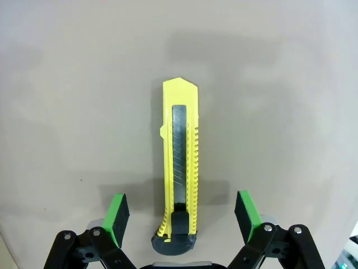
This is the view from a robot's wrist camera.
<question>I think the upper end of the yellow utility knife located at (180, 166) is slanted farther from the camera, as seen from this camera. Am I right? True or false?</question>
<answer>False</answer>
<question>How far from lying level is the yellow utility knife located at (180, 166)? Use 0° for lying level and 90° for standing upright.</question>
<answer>2°</answer>
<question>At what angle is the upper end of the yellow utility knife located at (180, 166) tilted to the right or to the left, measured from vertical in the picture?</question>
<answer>0°</answer>
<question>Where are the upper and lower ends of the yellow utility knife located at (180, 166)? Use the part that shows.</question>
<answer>(180, 78) and (179, 255)</answer>
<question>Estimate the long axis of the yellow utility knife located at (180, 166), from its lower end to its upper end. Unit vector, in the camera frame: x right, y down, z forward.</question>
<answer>x=0.00, y=-0.98, z=-0.20</answer>
